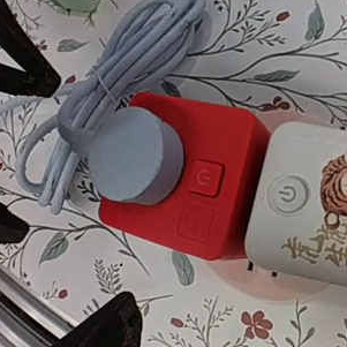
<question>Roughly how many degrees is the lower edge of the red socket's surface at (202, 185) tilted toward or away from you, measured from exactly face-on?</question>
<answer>toward me by 9°</answer>
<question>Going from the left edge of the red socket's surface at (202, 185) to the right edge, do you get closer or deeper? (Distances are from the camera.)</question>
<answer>closer</answer>
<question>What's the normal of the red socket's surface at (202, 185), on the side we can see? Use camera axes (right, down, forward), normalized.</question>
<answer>[-0.43, -0.18, -0.89]</answer>
